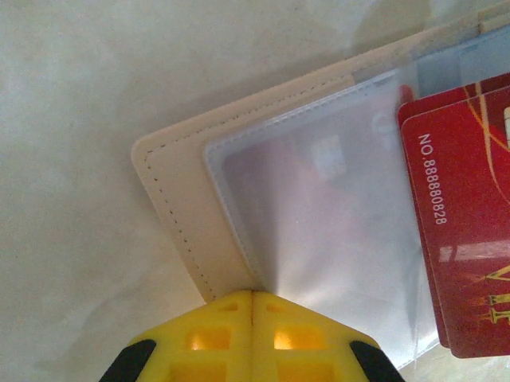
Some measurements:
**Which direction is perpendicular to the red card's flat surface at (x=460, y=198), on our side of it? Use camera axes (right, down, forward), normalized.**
(-0.30, 0.38, -0.87)

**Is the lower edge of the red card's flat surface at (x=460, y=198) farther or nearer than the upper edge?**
Farther.

